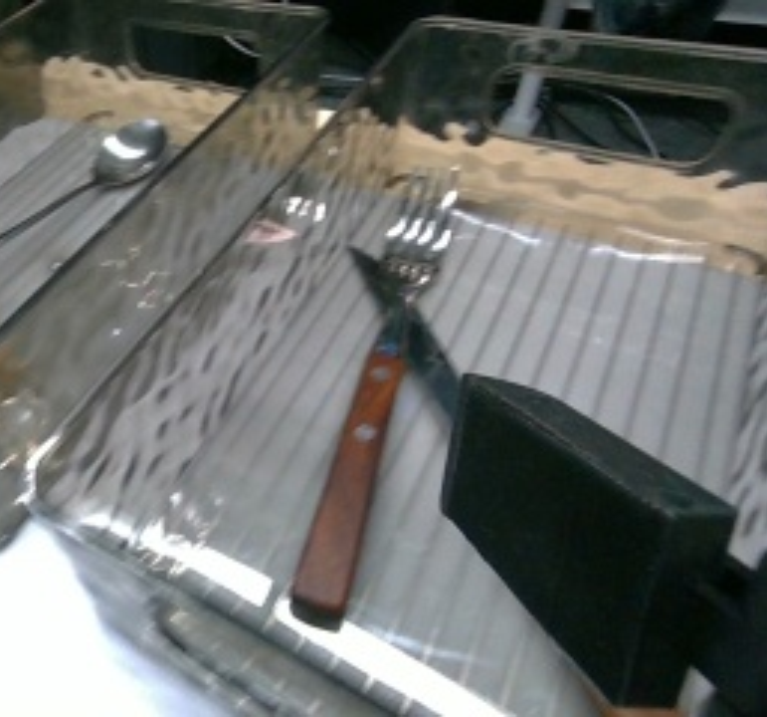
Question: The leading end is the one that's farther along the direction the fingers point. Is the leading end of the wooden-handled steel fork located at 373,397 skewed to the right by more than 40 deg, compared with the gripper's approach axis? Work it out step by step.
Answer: Ends: upper 434,168; lower 312,620
Axis, lower to upper (right, down, forward): x=0.17, y=-0.68, z=0.71
Fingers: x=-0.33, y=-0.29, z=0.90
Result: nope

